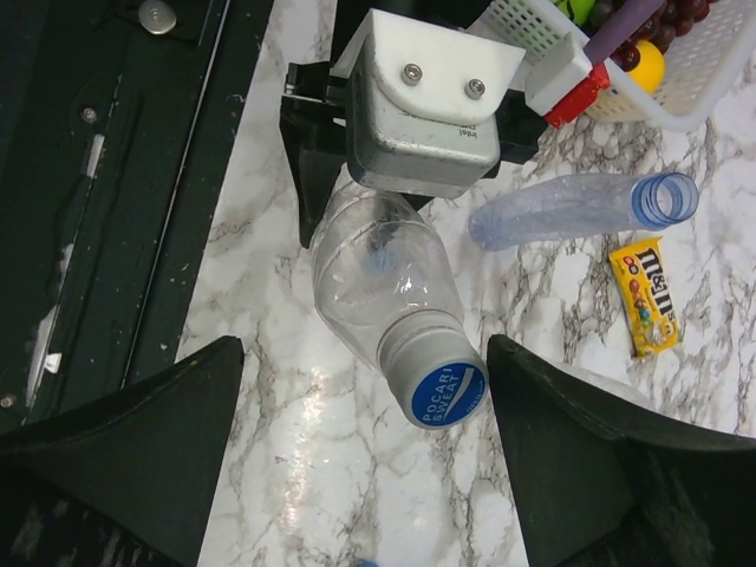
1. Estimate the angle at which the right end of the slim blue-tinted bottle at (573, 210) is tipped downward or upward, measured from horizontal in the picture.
up by 9 degrees
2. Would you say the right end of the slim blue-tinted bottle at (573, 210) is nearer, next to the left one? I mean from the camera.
yes
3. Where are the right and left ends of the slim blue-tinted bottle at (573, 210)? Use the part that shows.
(698, 192) and (467, 226)
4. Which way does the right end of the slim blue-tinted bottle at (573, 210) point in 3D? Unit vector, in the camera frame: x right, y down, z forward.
(0.28, 0.05, -0.96)
